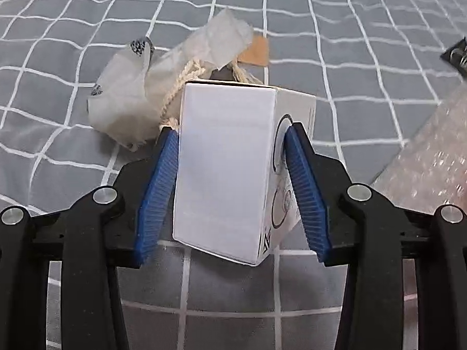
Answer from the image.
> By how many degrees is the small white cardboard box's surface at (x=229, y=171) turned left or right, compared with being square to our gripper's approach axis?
25 degrees left
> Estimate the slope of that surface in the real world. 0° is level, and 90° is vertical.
48 degrees
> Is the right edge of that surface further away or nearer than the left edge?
Nearer
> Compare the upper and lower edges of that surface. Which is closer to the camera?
Upper
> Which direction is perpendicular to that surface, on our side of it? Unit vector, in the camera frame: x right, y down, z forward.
[-0.38, 0.22, -0.90]
